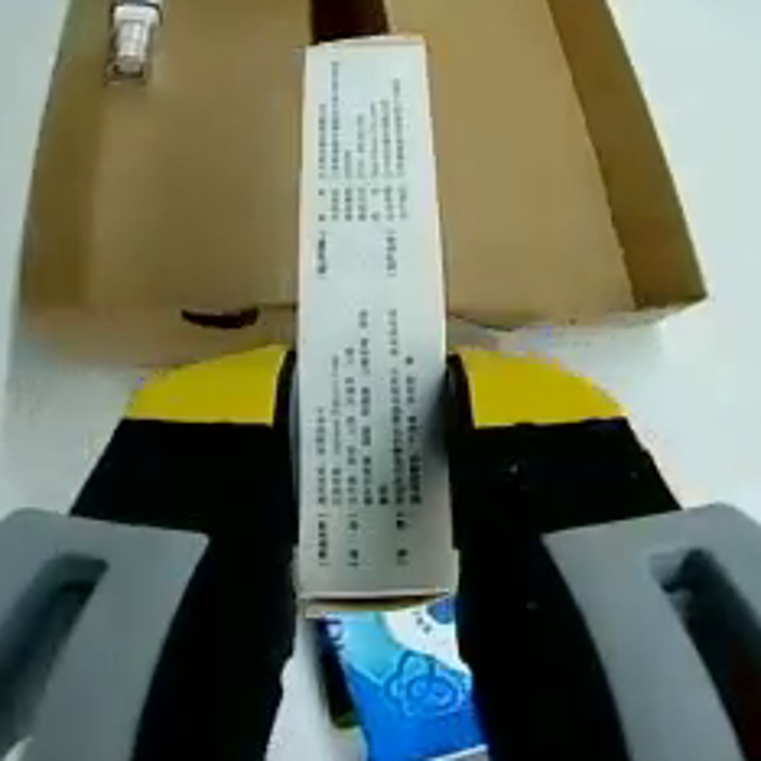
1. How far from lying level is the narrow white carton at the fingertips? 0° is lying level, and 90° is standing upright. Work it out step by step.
Ends: upper (371,40); lower (370,607)
Axis, lower to upper (right, down, forward): (0.00, -0.98, 0.17)
Up: (0.13, -0.21, -0.97)
Result: 2°.
